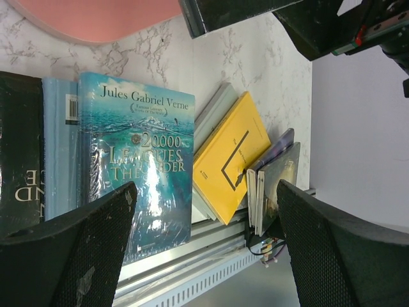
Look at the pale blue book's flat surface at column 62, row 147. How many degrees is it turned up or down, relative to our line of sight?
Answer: 1° down.
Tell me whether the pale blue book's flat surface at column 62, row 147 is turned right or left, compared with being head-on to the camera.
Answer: Right.
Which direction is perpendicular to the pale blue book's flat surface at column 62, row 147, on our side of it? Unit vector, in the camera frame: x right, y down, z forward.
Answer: x=0.68, y=0.04, z=-0.74
